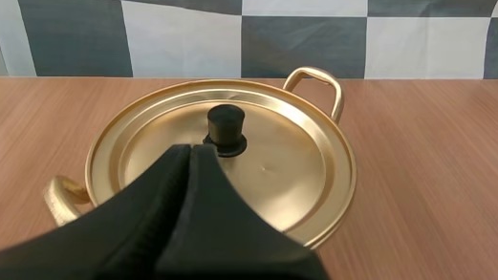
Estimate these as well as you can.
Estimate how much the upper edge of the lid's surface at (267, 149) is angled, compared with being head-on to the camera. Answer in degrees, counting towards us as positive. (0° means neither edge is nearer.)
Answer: -50
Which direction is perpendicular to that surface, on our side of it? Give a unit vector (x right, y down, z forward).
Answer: (0.05, -0.78, -0.62)
